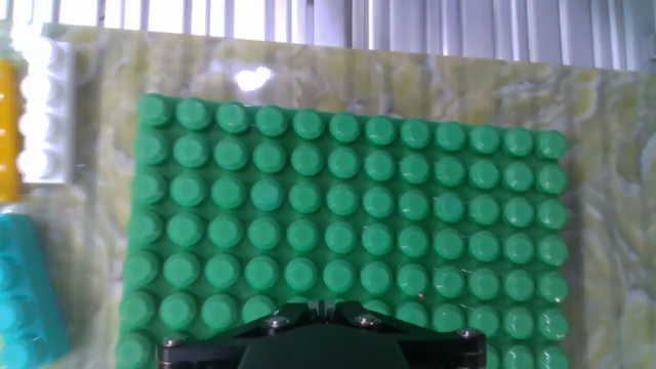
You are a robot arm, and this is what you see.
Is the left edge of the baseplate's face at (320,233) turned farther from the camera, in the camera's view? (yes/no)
No

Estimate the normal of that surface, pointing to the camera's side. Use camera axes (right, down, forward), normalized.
x=0.16, y=-0.10, z=-0.98

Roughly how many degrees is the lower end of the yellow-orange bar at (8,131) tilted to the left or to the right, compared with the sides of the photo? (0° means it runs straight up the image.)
Right by 1°

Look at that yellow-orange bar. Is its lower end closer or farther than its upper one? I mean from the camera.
Closer

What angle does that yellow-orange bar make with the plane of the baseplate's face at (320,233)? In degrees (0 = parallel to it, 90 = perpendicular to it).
2°

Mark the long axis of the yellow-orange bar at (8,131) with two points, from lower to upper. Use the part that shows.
(9,201) and (8,60)

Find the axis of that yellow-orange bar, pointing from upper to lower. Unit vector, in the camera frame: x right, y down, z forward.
x=0.10, y=0.99, z=-0.12

